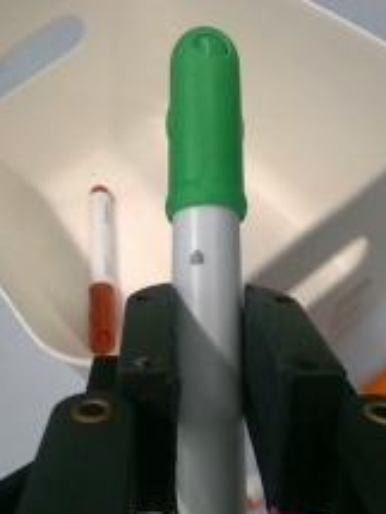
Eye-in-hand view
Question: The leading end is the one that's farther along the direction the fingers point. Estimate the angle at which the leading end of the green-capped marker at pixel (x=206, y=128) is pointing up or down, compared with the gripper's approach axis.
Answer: Up by 56 deg.

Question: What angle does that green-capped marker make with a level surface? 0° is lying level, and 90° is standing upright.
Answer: 12 deg.

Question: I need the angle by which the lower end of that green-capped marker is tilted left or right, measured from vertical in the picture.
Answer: Left by 1 deg.

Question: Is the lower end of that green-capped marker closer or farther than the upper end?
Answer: Closer.

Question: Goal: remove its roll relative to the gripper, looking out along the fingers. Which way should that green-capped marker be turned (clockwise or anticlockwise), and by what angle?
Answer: Turn it anticlockwise by 3 deg.

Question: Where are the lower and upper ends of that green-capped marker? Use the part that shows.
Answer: (x=204, y=219) and (x=207, y=27)

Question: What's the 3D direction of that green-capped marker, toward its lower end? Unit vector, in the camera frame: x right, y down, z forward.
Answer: (-0.02, 0.94, -0.34)

